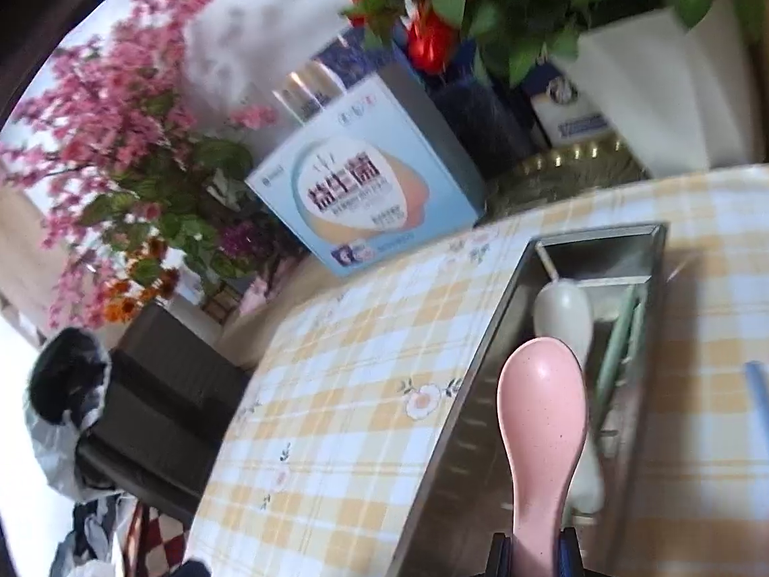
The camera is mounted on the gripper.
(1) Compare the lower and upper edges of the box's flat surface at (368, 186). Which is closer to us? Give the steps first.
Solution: Normal (right, down, forward): [-0.35, 0.68, -0.64]
Result: upper
